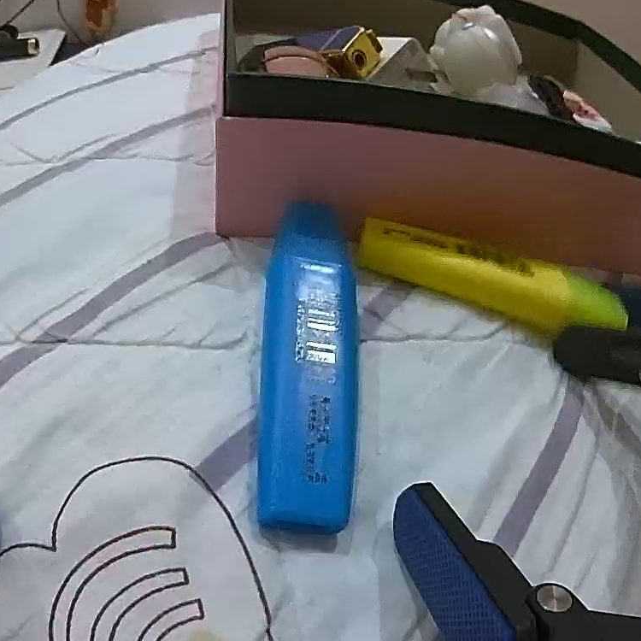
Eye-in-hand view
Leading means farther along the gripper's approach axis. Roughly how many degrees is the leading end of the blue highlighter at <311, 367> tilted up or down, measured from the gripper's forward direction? Up by 39 degrees.
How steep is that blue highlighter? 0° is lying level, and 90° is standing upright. 3 degrees.
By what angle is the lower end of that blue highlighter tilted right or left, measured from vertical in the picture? Left by 1 degree.
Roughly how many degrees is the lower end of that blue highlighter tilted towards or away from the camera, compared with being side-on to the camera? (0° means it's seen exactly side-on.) Towards the camera by 38 degrees.
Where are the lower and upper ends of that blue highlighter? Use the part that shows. <302, 531> and <310, 202>
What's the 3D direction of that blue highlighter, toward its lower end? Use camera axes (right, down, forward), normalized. (0.00, 0.78, -0.63)
